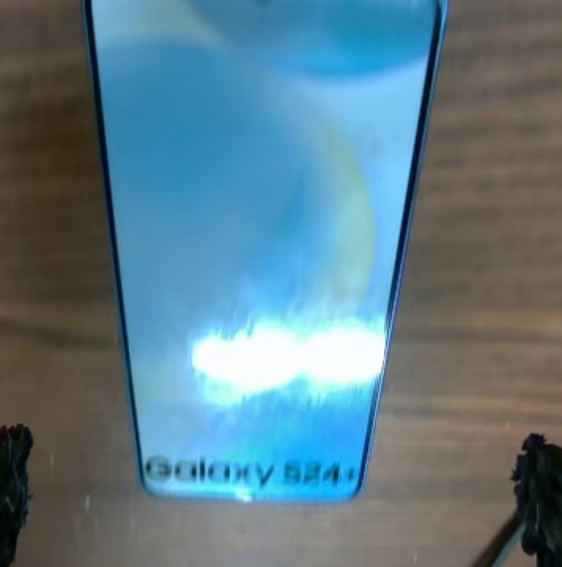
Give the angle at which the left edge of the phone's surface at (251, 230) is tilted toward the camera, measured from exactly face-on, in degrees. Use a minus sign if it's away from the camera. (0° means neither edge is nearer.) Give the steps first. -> Normal (right, down, forward): x=-0.01, y=0.47, z=-0.88
Result: -4
